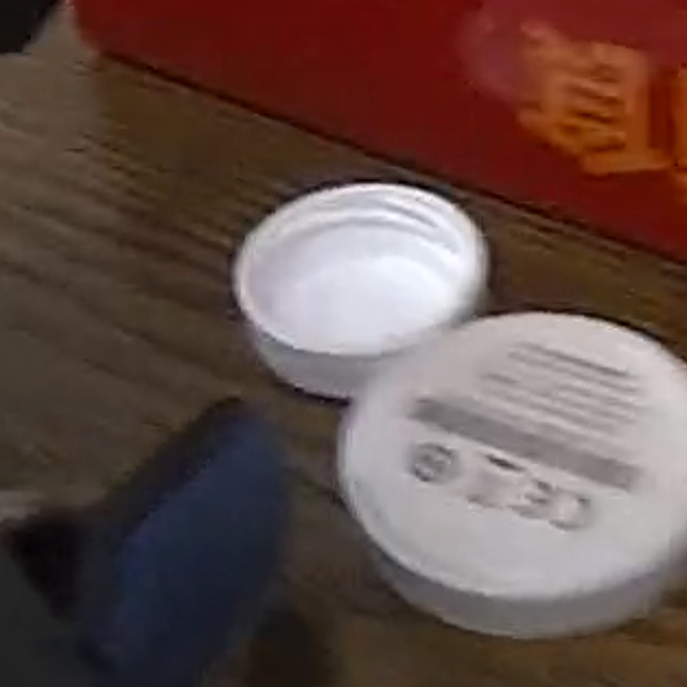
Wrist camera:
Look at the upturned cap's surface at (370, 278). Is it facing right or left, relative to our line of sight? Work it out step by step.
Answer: Normal (right, down, forward): (-0.21, -0.65, -0.73)
Result: left
